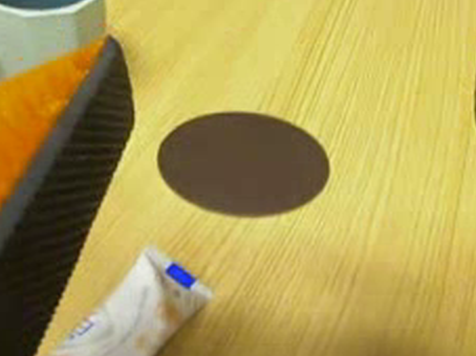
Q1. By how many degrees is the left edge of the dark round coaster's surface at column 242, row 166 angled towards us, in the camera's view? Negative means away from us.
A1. 4

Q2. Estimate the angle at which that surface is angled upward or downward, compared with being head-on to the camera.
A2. Up by 37°.

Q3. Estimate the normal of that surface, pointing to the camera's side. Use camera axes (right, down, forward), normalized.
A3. [0.06, -0.58, -0.81]

